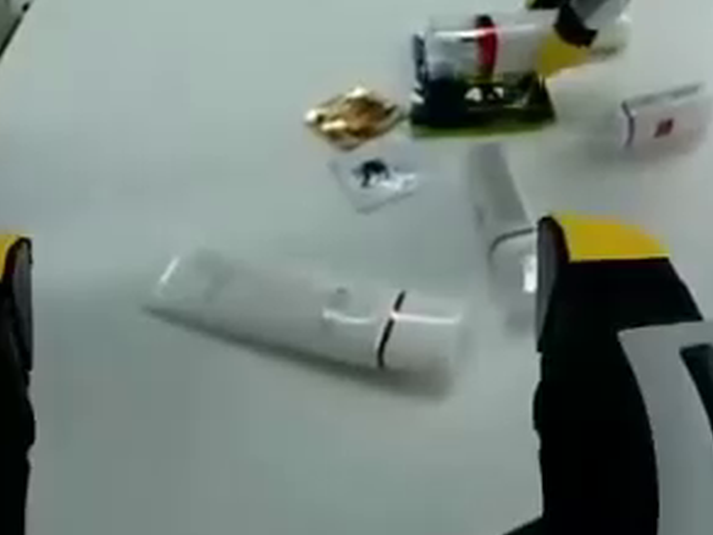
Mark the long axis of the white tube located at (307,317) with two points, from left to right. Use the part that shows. (158,274) and (459,343)
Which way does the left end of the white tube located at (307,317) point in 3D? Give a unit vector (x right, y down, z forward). (-0.88, -0.14, 0.45)
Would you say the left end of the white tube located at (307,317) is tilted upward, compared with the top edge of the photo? yes
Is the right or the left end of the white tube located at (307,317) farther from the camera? left
